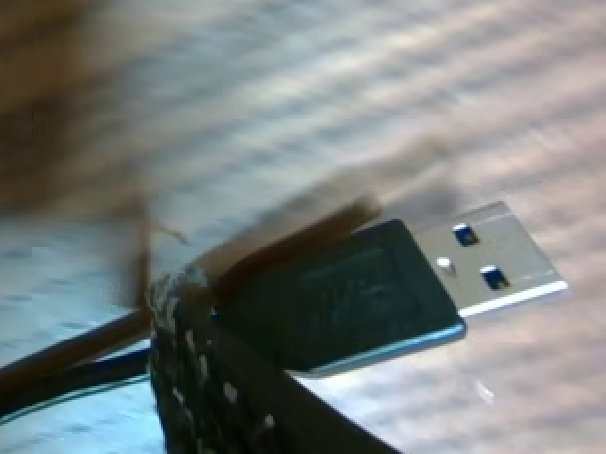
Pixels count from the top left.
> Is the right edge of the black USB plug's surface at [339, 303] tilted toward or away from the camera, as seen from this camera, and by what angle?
10° away.
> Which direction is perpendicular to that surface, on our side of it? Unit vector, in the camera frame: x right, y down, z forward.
[0.13, -0.14, -0.98]
